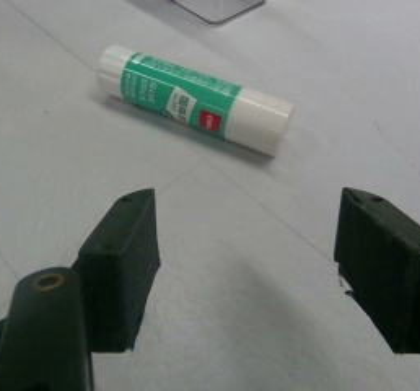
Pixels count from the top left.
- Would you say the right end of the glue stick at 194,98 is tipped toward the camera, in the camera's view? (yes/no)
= yes
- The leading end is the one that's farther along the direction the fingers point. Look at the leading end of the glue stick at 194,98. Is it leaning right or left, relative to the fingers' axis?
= left
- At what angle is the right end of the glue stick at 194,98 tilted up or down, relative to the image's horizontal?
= down by 19 degrees
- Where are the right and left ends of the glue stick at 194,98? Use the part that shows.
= 284,130 and 98,65
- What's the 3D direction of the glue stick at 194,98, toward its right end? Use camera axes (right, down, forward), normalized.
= x=0.91, y=0.37, z=-0.20
